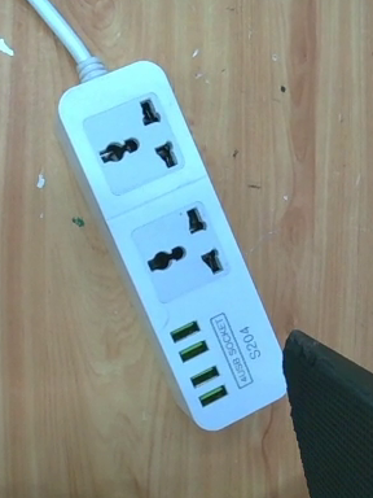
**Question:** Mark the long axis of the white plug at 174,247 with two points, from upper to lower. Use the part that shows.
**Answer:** 102,74 and 245,419

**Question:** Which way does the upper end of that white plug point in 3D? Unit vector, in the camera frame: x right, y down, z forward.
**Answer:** x=-0.38, y=-0.92, z=-0.10

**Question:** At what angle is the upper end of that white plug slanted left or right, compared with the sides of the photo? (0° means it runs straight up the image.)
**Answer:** left by 23 degrees

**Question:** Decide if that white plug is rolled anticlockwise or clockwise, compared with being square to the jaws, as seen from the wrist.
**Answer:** anticlockwise

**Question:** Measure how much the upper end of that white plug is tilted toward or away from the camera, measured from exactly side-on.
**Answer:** toward by 6 degrees

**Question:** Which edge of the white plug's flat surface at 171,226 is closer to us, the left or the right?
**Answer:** left

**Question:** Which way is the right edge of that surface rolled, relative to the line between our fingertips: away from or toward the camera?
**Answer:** away

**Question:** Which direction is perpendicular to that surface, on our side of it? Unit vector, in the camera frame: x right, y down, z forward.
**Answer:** x=0.26, y=0.00, z=-0.97

